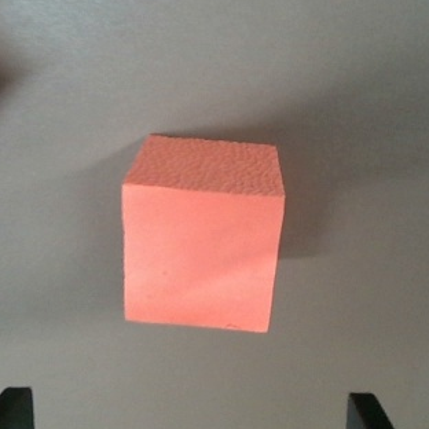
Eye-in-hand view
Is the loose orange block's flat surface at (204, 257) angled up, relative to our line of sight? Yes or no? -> No.
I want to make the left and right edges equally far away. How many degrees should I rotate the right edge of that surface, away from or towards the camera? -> Turn it 4° away from the camera.
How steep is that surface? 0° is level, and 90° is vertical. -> 1°.
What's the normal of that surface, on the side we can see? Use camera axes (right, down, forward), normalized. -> (-0.04, 0.41, -0.91)
